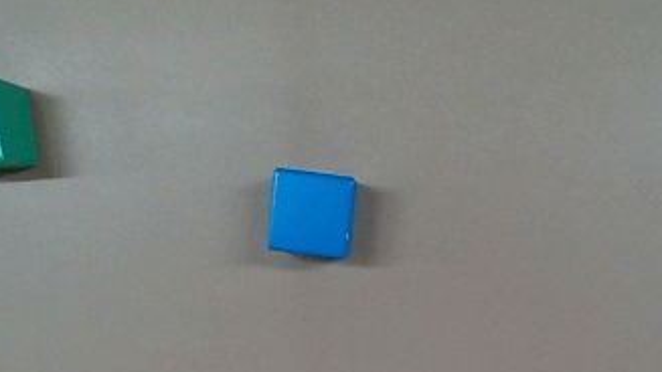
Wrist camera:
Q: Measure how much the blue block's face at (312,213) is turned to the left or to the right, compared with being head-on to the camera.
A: 6° left.
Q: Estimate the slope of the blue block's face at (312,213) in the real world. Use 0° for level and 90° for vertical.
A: 2°.
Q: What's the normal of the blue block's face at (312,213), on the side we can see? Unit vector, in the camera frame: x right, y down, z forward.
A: x=-0.09, y=-0.02, z=-1.00
